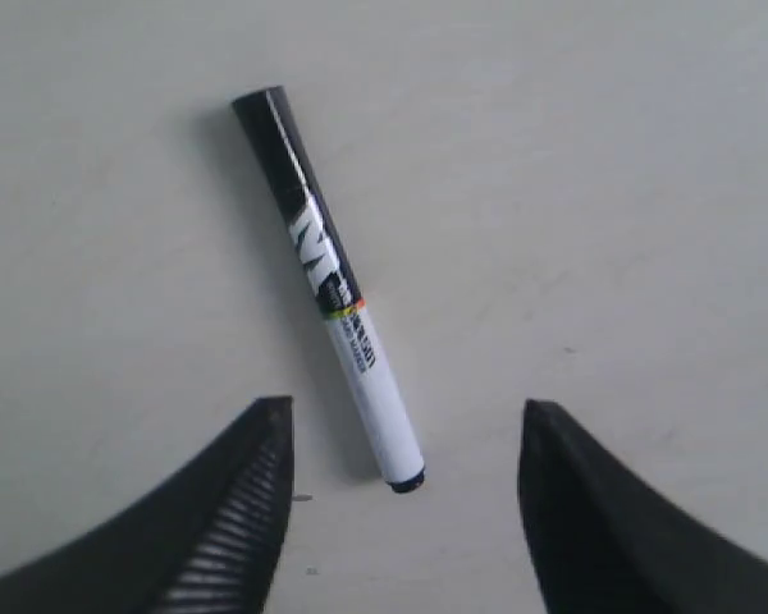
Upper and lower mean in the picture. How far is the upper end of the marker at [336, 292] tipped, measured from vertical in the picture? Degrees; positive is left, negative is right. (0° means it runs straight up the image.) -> 21
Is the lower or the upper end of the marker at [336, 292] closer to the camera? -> upper
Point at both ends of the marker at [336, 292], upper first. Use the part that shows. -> [257, 91] and [412, 490]
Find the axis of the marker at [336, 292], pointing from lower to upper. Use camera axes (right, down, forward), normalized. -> [-0.34, -0.91, -0.25]
